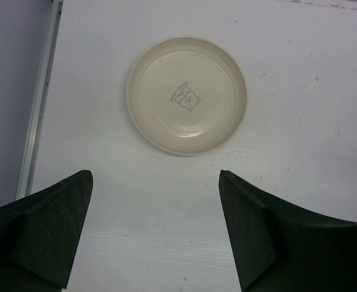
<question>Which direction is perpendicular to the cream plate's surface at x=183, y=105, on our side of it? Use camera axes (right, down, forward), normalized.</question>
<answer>x=0.09, y=-0.04, z=-1.00</answer>
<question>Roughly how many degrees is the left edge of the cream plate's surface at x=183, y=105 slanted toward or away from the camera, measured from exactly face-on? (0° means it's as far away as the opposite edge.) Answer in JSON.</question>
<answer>{"direction": "toward", "degrees": 7}</answer>
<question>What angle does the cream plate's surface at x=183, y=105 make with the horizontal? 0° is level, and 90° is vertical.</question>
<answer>4°</answer>
